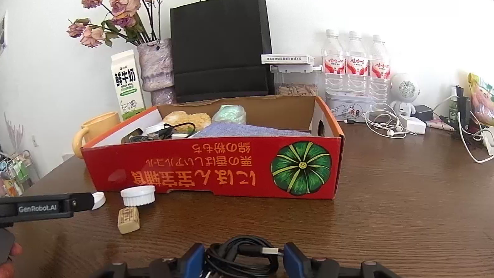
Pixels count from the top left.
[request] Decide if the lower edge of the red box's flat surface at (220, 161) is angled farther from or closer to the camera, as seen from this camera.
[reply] farther
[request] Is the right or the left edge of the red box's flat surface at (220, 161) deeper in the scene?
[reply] left
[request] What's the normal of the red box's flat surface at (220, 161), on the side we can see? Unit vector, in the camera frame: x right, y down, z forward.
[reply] (-0.17, 0.38, -0.91)
